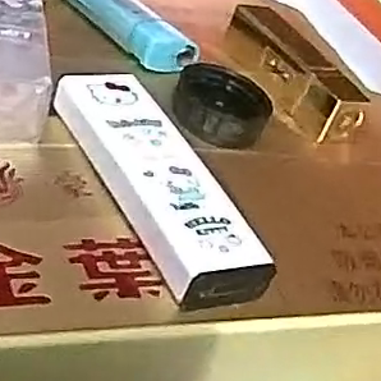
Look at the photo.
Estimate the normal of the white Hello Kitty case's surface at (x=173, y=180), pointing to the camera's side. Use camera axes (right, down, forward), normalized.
[0.32, -0.74, -0.59]

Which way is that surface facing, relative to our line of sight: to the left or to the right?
right

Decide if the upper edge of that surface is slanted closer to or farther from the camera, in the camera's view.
farther

